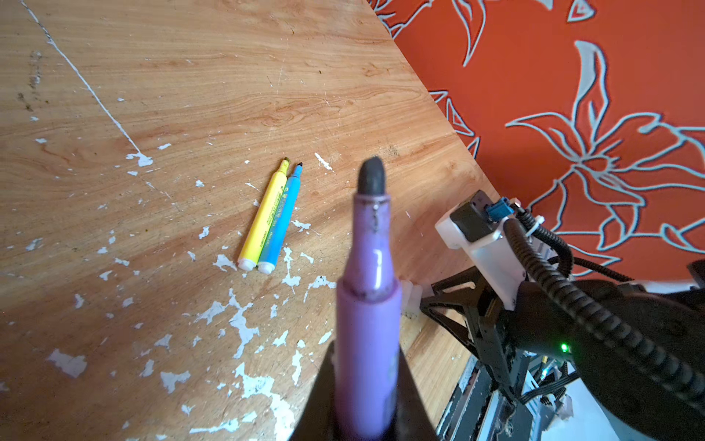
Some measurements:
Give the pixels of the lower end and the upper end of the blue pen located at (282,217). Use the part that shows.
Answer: (264,273) and (300,163)
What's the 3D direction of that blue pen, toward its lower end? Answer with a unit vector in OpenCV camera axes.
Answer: x=-0.14, y=0.84, z=-0.53
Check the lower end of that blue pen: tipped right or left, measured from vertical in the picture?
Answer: Left.
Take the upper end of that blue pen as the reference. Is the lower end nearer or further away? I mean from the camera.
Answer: Nearer.
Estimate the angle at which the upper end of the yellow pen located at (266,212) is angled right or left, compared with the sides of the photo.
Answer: 21° right.
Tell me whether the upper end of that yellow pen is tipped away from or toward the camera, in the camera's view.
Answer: Away from the camera.
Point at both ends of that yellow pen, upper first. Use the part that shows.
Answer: (287,157) and (244,270)
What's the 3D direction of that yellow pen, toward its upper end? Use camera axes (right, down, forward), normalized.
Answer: x=0.15, y=-0.84, z=0.52
